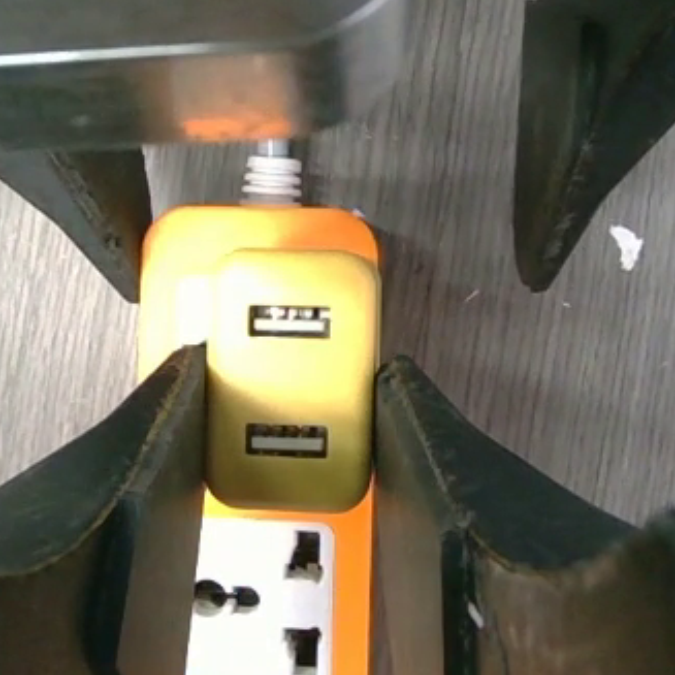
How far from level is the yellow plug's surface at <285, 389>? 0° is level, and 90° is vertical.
4°
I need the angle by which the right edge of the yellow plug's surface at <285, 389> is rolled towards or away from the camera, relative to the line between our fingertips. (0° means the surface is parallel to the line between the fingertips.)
towards the camera by 3°
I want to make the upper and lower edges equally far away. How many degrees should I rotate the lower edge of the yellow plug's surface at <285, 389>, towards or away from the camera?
turn it towards the camera by 6°
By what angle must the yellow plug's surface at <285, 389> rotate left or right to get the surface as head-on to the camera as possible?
turn it right by 4°
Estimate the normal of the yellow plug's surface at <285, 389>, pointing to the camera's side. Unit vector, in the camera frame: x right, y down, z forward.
x=-0.02, y=0.04, z=-1.00
